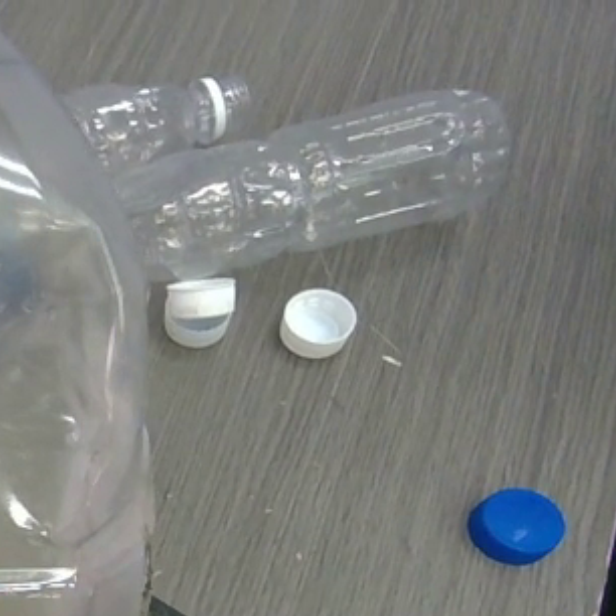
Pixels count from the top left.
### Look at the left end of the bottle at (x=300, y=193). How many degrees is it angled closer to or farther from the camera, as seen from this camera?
21° closer to the camera.

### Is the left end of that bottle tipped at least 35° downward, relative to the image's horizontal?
Nope.

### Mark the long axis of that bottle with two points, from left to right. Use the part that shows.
(x=126, y=236) and (x=510, y=141)

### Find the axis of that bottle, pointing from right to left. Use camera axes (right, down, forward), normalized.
[-0.92, 0.19, -0.33]

